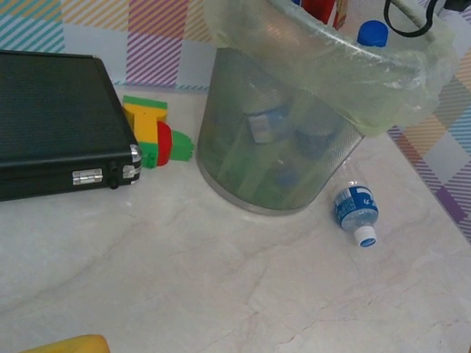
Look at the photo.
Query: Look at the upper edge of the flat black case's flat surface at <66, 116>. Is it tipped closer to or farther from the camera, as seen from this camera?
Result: Farther
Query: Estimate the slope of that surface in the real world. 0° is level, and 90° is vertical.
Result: 1 deg
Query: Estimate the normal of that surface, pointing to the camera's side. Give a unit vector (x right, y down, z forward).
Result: [0.28, -0.66, -0.70]
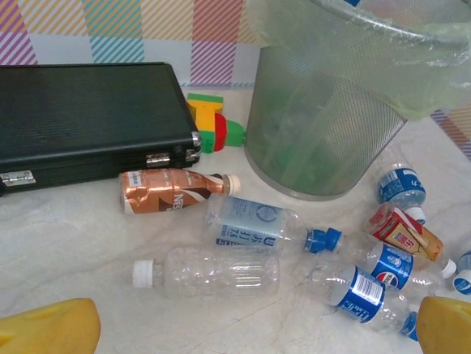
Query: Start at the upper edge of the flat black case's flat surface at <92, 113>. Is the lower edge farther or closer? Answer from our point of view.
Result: Closer
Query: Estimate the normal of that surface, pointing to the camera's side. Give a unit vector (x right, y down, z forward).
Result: [0.16, -0.64, -0.75]
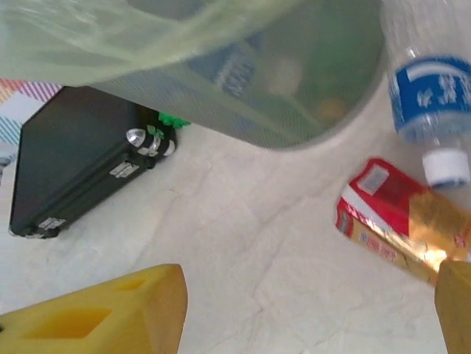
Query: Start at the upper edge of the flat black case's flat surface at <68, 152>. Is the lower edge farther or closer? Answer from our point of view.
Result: Closer
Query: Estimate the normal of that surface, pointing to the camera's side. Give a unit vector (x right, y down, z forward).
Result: [-0.66, -0.22, -0.72]
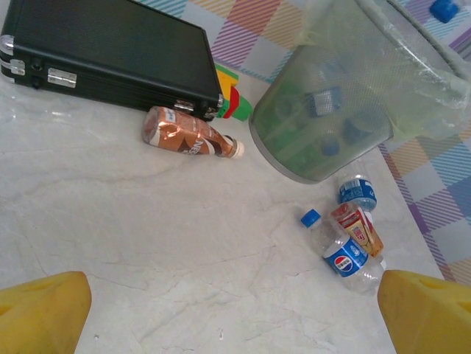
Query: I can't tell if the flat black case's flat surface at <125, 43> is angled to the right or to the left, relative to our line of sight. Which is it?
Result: Right
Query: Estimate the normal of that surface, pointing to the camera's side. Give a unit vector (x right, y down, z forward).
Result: [0.51, -0.51, -0.70]
